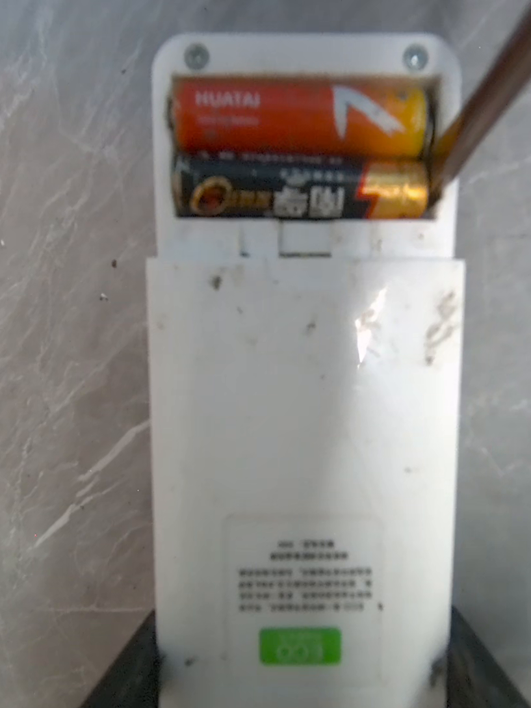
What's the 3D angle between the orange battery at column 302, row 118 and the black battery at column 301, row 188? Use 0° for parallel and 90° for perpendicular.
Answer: 1 degree.
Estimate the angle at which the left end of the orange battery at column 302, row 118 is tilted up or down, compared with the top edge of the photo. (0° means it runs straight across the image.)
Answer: 2 degrees up.
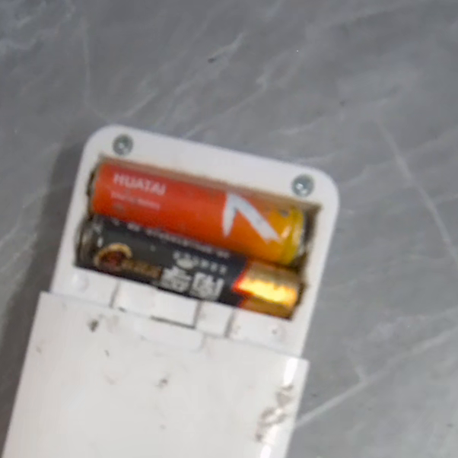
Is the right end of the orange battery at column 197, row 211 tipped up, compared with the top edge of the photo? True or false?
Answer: False.
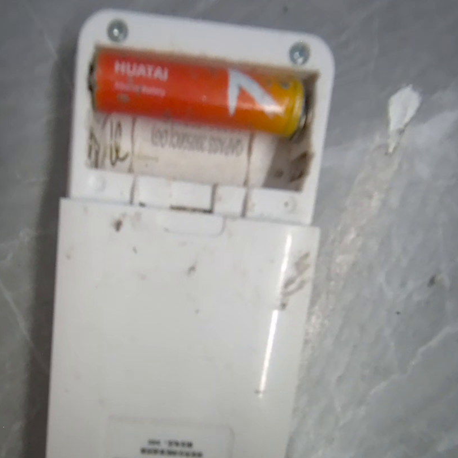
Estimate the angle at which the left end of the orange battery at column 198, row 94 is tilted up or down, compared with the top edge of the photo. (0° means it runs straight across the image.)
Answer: 9 degrees up.
